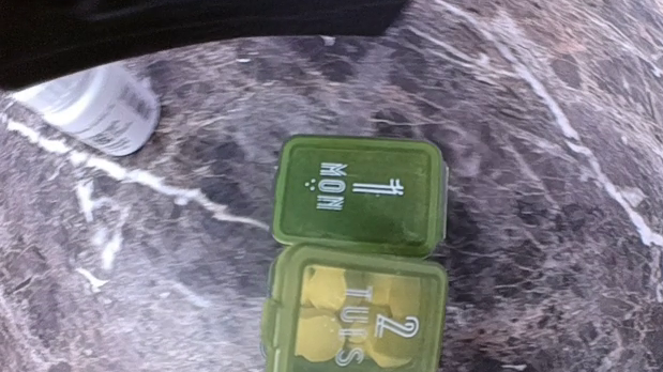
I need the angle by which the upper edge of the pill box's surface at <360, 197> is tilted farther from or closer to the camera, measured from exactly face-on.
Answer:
12 degrees farther
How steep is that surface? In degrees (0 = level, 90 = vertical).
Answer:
3 degrees
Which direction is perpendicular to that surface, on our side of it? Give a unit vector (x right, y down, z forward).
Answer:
(-0.15, -0.24, -0.96)
